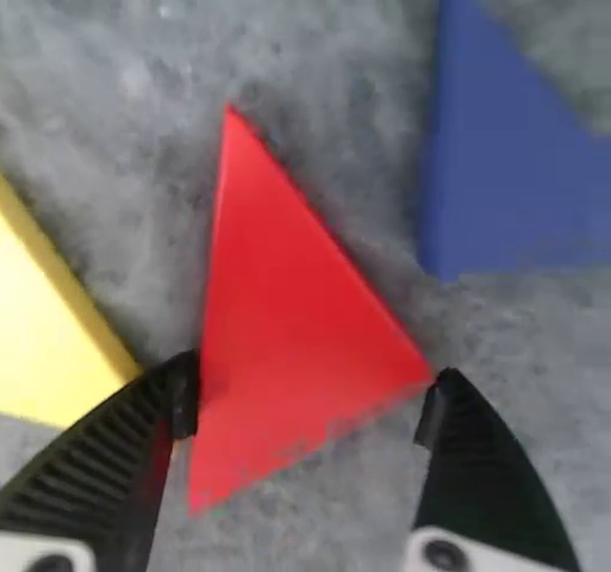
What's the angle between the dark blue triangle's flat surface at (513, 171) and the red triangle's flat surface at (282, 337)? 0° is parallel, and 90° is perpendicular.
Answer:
2 degrees
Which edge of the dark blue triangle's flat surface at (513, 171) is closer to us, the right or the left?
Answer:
the left edge
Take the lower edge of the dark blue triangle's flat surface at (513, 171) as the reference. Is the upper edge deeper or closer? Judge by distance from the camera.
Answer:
closer
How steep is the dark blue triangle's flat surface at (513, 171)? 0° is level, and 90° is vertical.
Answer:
4 degrees
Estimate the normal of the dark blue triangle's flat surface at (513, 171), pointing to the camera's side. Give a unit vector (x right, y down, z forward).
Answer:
(0.12, 0.36, -0.93)
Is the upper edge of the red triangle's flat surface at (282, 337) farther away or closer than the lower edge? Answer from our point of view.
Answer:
closer
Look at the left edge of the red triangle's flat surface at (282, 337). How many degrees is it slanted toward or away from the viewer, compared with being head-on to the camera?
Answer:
4 degrees toward the viewer
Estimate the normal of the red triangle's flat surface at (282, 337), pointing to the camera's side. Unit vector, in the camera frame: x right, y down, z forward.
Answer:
(0.10, 0.39, -0.91)
